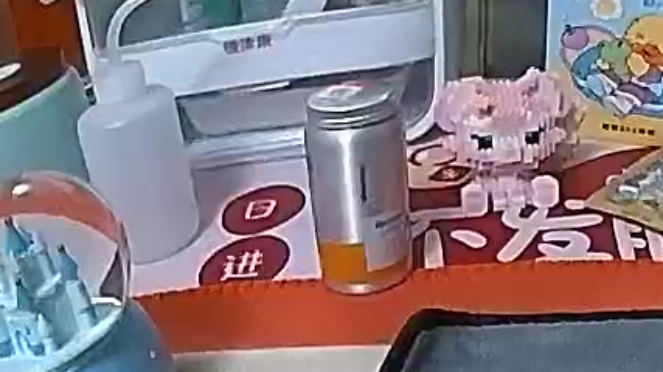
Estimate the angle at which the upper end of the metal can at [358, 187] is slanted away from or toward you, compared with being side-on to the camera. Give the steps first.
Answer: Ends: upper [354, 82]; lower [365, 292]
Axis, lower to upper (right, down, forward): [-0.09, -0.93, -0.35]
Result: 21° toward
